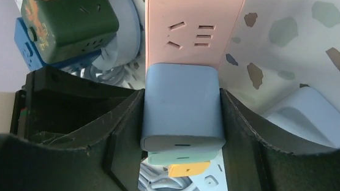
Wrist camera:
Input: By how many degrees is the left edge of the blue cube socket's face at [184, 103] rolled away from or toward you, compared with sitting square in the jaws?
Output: toward me by 6 degrees
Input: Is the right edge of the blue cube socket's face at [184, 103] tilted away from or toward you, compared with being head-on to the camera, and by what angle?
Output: away from me by 6 degrees
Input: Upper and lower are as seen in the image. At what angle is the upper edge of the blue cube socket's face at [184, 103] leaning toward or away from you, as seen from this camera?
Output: away from me by 22 degrees
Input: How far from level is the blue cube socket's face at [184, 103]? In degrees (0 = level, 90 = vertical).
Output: 77 degrees
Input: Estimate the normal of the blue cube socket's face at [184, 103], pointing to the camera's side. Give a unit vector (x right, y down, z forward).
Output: [0.05, -0.40, -0.92]
